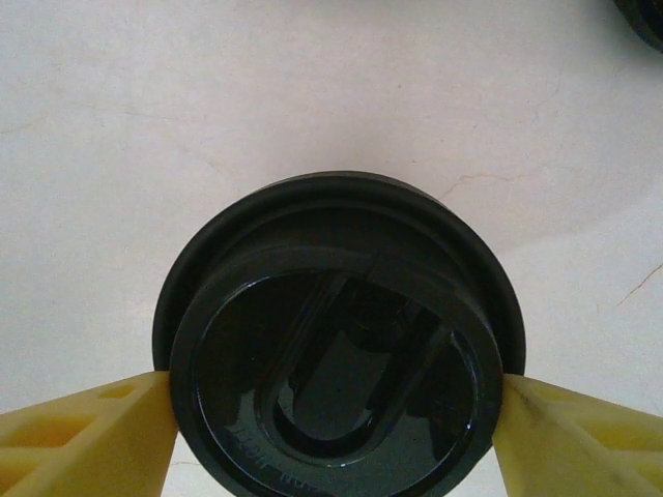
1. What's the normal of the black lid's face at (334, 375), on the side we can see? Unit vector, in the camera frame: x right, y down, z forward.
x=-0.06, y=0.33, z=-0.94
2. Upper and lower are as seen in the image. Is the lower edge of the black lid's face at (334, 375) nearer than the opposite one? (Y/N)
N
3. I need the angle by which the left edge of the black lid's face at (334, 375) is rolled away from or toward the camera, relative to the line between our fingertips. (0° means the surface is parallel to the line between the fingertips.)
Away by 3 degrees
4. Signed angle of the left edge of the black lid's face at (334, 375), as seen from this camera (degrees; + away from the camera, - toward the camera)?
4
